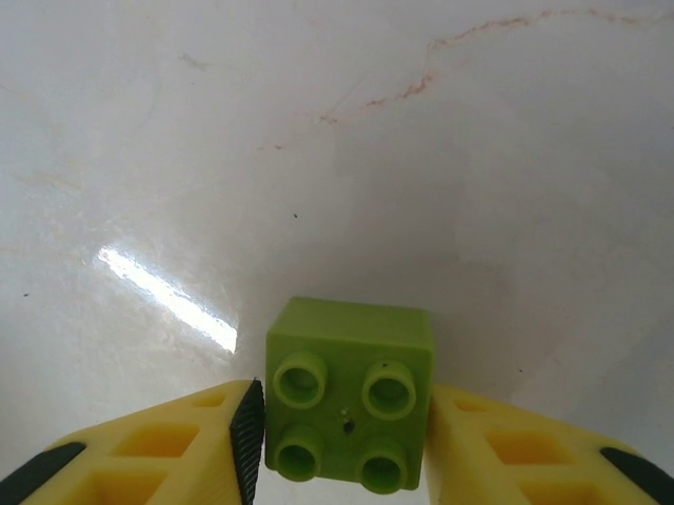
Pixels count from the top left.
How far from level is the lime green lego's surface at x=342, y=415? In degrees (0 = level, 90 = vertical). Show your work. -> Normal (right, down, forward): x=-0.12, y=0.20, z=-0.97
Up: x=-0.14, y=0.23, z=-0.96
Result: 2 degrees
